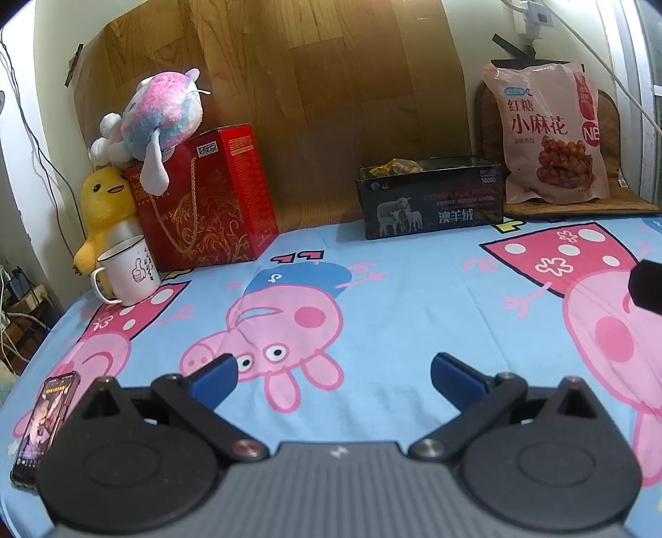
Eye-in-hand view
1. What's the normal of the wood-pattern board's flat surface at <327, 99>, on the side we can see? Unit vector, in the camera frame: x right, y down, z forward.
[-0.10, 0.48, -0.87]
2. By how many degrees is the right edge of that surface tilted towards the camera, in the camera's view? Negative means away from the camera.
6
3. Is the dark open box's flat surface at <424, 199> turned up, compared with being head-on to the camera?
no
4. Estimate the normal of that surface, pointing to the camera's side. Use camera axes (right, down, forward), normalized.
[-0.09, 0.45, -0.89]
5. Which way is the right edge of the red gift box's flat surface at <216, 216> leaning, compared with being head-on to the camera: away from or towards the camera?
towards the camera
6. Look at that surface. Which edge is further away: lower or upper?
the lower edge
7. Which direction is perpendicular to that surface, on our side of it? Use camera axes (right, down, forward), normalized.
[-0.18, 0.47, -0.86]
